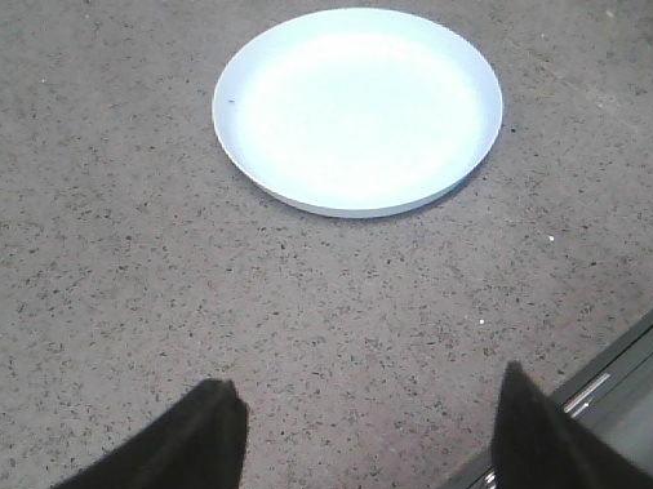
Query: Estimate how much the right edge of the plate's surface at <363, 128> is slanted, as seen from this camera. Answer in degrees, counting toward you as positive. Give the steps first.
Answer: Normal (right, down, forward): x=-0.06, y=-0.59, z=-0.80
Result: 1
